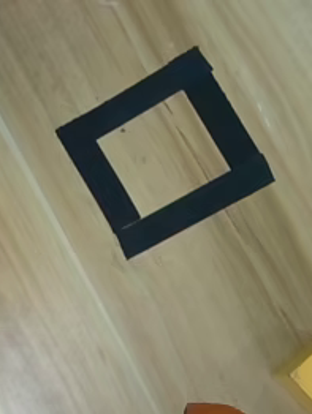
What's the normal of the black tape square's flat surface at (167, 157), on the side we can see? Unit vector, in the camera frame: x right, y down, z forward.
[0.04, -0.28, -0.96]

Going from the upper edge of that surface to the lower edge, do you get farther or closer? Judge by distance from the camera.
Closer

